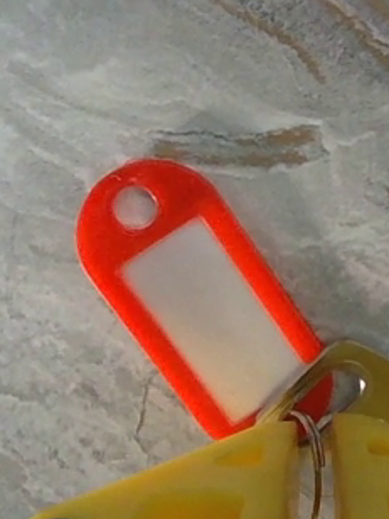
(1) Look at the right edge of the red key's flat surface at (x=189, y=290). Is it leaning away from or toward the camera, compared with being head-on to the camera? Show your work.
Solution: Normal (right, down, forward): [-0.19, 0.28, -0.94]
Result: toward the camera
